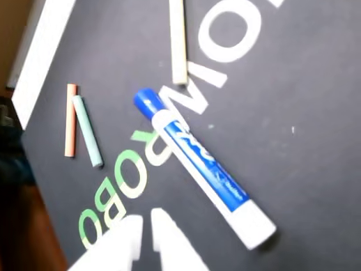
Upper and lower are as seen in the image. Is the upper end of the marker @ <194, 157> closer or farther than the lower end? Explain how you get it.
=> Ends: upper <138, 91>; lower <264, 240>
Axis, lower to upper (right, down, forward): [-0.60, -0.72, 0.35]
Result: farther
